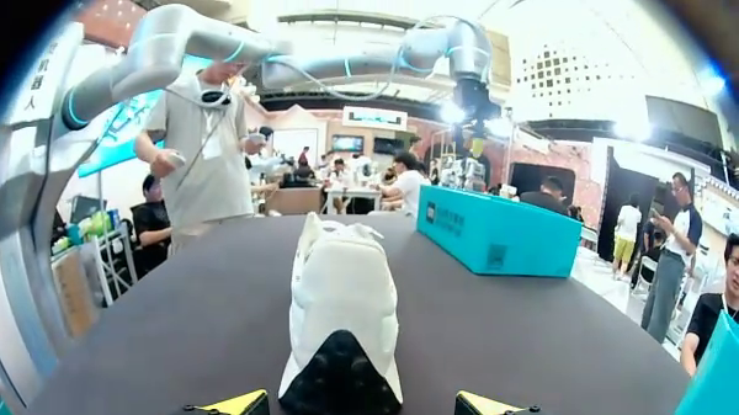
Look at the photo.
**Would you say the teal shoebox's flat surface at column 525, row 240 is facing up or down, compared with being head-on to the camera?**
down

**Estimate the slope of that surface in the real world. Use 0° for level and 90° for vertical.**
90°

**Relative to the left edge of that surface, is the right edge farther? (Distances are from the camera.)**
yes

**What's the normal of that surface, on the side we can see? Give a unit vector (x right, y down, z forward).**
(0.16, 0.14, -0.98)

